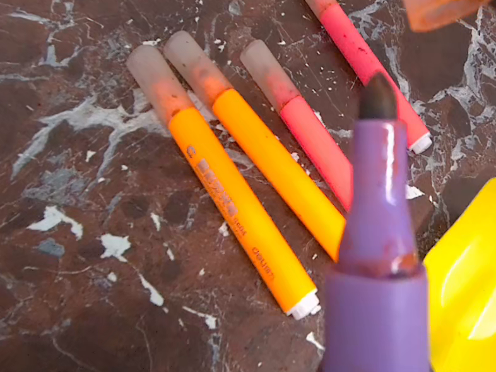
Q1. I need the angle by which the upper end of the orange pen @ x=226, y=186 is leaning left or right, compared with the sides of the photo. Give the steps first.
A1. Ends: upper x=137, y=47; lower x=310, y=317
Result: 33° left

